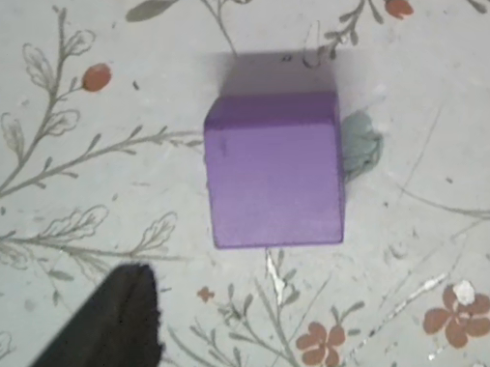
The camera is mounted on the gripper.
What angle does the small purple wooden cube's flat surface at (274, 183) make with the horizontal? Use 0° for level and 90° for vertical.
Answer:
3°
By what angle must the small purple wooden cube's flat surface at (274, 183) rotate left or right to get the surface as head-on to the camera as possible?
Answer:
turn it right by 8°
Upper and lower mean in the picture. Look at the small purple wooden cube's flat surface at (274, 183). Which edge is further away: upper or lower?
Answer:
lower
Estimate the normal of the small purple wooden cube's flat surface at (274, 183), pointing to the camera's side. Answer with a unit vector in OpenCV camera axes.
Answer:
(-0.16, 0.52, -0.84)
